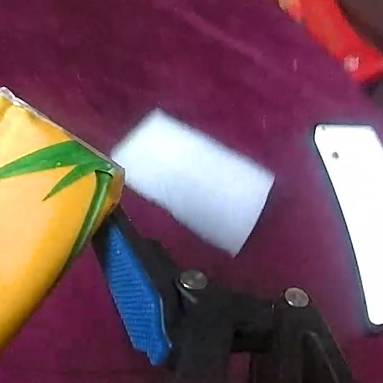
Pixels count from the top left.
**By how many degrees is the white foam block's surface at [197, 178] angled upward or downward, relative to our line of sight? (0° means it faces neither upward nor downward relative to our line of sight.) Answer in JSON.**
{"direction": "up", "degrees": 38}

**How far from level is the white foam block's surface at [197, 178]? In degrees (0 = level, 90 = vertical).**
3 degrees

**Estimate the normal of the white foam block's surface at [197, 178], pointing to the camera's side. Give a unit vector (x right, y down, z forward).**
[0.25, -0.57, -0.79]

